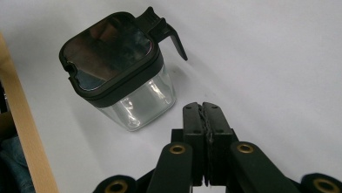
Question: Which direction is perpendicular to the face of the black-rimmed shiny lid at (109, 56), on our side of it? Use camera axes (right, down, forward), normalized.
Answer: (-0.21, -0.46, -0.86)

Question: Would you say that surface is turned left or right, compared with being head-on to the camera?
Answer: left

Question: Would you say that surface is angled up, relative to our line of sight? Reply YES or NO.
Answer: YES

